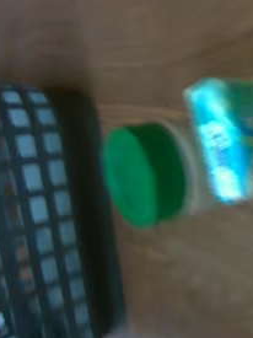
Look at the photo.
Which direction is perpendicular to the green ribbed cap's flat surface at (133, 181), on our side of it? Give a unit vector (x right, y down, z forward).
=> (-0.90, 0.19, -0.40)
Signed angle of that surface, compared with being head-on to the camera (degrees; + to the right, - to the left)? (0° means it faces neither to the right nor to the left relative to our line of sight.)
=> -65
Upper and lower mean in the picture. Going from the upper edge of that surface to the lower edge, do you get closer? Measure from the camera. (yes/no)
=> no
